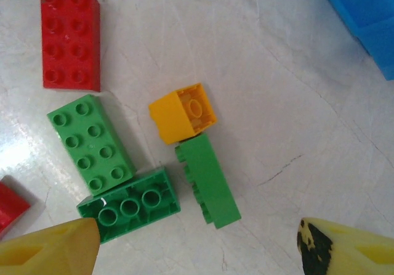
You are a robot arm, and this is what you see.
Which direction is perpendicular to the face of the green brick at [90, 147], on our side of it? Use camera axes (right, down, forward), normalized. (0.12, 0.07, -0.99)
